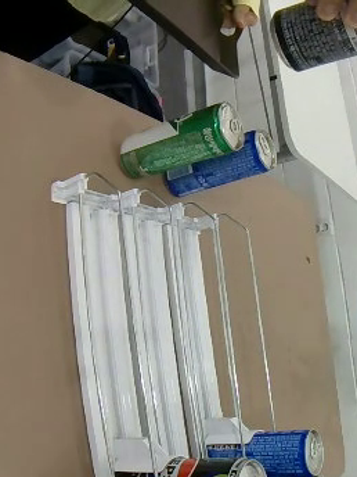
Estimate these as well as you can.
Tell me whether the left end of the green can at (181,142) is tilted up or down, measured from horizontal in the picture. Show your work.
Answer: Ends: left (120,162); right (242,124)
Result: Down.
